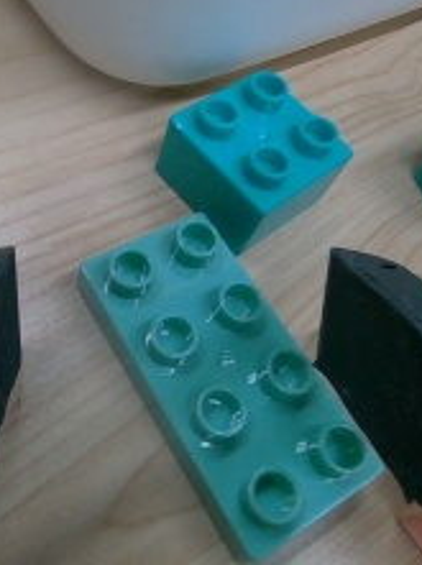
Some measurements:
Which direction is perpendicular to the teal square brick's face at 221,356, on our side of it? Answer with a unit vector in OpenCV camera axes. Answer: x=0.23, y=-0.45, z=-0.86
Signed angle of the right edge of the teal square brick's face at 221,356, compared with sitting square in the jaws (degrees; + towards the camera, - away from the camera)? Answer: -5
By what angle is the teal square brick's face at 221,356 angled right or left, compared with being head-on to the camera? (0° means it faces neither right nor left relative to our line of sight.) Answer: 15° right.
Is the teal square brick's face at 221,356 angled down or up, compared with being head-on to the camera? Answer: Up.
